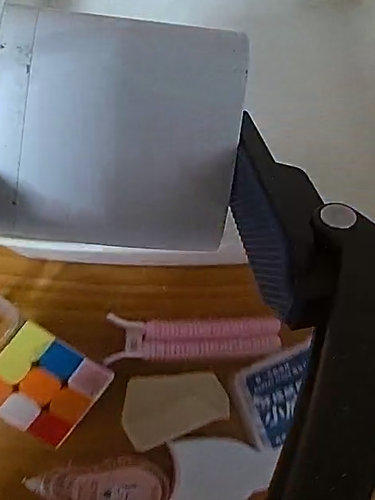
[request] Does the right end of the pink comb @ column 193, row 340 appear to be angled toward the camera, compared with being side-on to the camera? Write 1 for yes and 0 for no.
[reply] 0
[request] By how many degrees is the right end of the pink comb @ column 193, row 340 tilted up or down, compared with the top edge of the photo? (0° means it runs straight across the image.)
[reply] up by 2 deg
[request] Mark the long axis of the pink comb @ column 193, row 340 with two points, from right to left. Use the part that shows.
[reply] column 281, row 334 and column 106, row 339
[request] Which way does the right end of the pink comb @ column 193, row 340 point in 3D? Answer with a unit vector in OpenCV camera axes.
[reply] x=0.99, y=0.02, z=0.16
